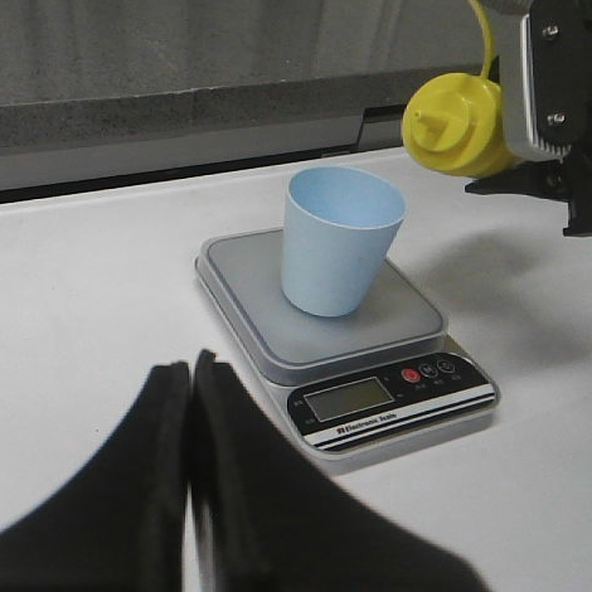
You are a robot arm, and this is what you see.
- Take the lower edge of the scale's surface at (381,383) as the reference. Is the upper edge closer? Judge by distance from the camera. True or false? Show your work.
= Normal (right, down, forward): x=0.22, y=-0.69, z=-0.69
Result: False.
